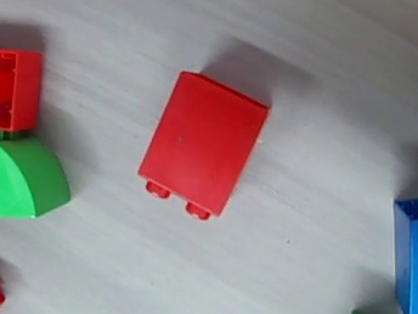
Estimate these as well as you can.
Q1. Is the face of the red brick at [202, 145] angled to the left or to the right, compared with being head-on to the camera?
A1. to the left

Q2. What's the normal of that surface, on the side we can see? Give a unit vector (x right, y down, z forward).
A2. (-0.18, 0.12, -0.98)

